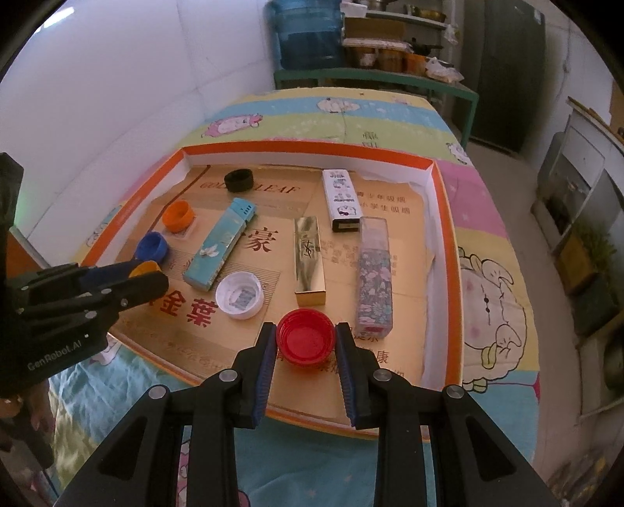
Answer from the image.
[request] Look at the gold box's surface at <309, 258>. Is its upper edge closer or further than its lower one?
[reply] further
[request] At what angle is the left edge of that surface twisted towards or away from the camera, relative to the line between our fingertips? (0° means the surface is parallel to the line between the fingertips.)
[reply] away from the camera by 6 deg
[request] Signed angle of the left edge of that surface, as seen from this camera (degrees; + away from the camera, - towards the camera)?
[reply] 7
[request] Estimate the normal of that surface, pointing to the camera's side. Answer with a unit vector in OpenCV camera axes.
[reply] x=-0.09, y=-0.58, z=-0.81
